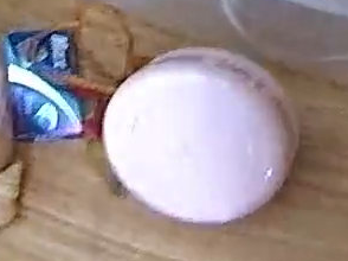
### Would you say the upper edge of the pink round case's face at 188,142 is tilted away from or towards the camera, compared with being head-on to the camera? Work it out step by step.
Normal (right, down, forward): (-0.32, 0.29, -0.90)
Result: towards the camera

